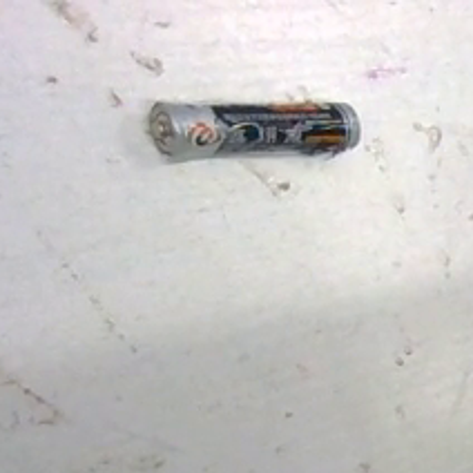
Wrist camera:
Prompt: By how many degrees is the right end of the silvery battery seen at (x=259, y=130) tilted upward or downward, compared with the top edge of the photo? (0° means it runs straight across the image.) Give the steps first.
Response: Ends: right (x=359, y=128); left (x=150, y=131)
Result: Up by 1 degree.

